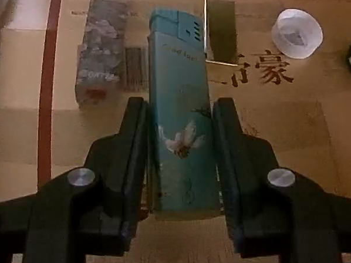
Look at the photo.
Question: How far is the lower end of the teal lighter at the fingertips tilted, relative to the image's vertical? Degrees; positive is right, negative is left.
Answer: 5

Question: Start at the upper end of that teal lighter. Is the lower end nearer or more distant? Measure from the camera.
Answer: nearer

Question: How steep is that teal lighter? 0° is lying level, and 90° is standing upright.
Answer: 2°

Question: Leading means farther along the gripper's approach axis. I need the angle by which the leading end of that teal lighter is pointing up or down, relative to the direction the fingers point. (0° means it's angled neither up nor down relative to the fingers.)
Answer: 35° up

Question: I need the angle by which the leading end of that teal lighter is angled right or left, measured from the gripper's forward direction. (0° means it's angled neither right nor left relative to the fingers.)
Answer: 5° left

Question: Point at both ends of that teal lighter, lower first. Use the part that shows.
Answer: (188, 217) and (171, 7)

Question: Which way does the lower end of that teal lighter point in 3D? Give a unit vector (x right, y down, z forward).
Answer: [0.07, 0.93, -0.36]

